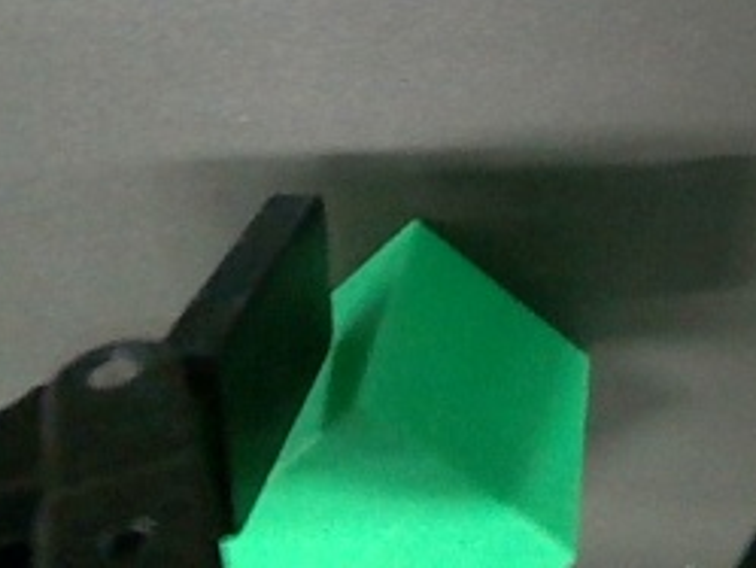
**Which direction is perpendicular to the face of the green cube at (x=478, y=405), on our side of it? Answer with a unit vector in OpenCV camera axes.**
(0.60, -0.57, -0.56)

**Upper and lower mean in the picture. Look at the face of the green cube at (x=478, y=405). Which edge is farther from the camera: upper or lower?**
the upper edge

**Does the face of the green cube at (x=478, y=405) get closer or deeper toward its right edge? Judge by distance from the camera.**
deeper

